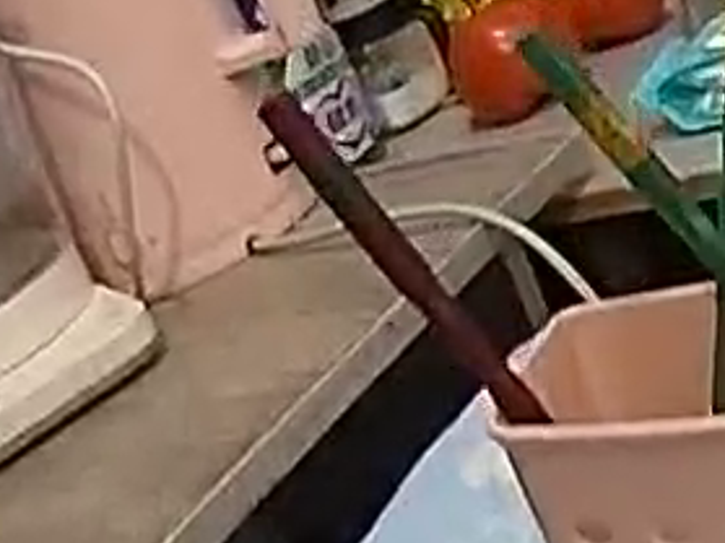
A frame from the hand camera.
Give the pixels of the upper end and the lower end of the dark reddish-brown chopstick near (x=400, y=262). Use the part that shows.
(x=265, y=94) and (x=540, y=426)

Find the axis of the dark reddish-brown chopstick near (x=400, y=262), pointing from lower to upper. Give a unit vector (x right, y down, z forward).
[-0.65, -0.75, -0.09]

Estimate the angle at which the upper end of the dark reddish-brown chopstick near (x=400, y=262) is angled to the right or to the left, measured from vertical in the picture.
to the left by 40 degrees

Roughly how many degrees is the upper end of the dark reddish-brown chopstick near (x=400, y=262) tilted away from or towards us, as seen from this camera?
towards us by 6 degrees

